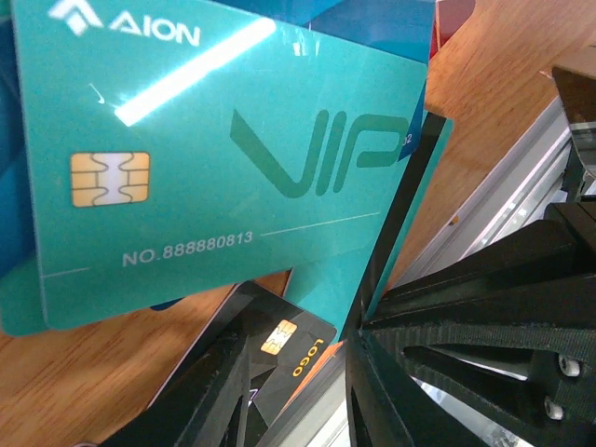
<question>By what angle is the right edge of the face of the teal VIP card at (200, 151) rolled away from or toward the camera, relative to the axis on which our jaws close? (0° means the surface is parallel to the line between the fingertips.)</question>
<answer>Away from the camera by 42 deg.</answer>
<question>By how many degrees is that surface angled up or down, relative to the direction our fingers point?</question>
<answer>Down by 10 deg.</answer>
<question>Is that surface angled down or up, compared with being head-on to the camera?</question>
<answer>Down.</answer>
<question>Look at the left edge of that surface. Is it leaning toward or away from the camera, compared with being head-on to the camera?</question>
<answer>Toward the camera.</answer>
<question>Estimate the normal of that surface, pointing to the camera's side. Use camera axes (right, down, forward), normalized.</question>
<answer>(0.66, 0.44, -0.61)</answer>
